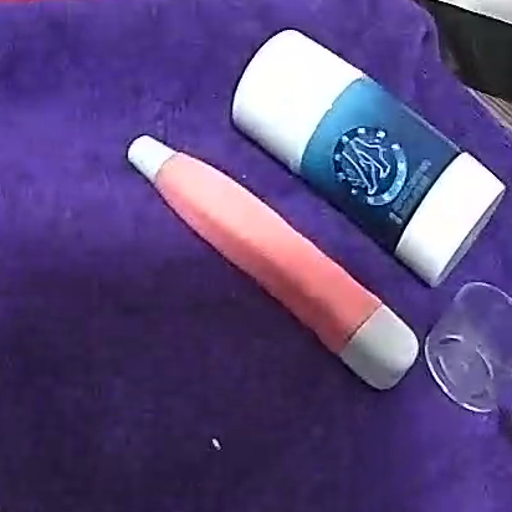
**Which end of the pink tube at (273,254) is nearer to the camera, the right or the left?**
Right.

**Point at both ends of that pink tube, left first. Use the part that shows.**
(132,143) and (404,374)

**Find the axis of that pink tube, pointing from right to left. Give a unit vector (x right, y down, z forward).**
x=-0.74, y=-0.61, z=0.28

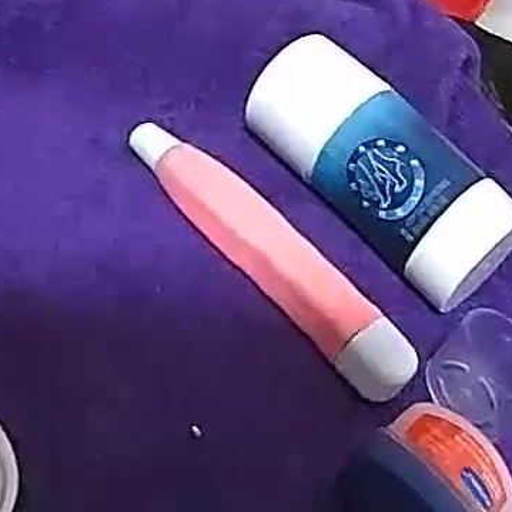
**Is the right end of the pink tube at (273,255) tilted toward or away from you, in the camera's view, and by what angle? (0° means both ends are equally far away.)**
Toward by 18 degrees.

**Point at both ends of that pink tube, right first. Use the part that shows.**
(404,390) and (133,129)

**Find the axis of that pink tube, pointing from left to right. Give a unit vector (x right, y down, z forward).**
x=0.69, y=0.66, z=-0.31

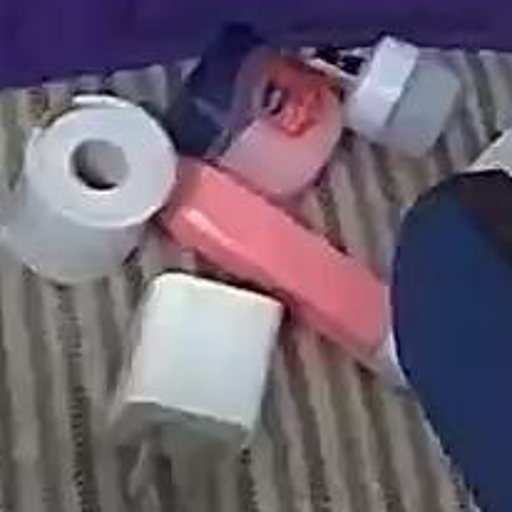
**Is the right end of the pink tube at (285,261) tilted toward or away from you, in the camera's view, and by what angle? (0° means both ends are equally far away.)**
Away by 2 degrees.

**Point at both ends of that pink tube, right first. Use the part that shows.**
(401,340) and (170,181)

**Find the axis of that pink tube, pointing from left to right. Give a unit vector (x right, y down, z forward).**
x=0.82, y=0.57, z=0.02

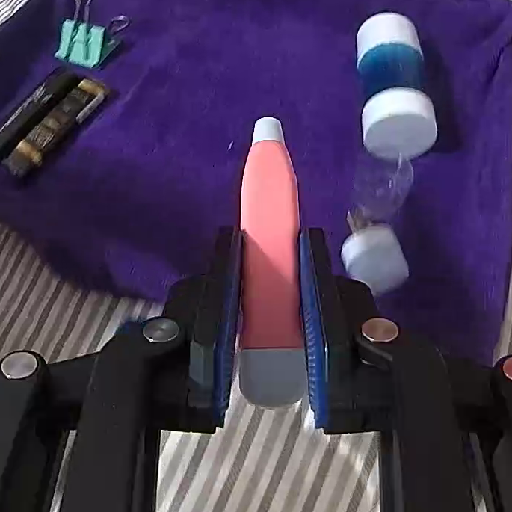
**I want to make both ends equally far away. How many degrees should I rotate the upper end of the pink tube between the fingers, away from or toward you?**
Turn it toward me by 20 degrees.

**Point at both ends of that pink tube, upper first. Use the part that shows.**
(270,117) and (271,407)

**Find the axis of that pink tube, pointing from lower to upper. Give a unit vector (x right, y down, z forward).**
x=0.01, y=-0.95, z=0.32

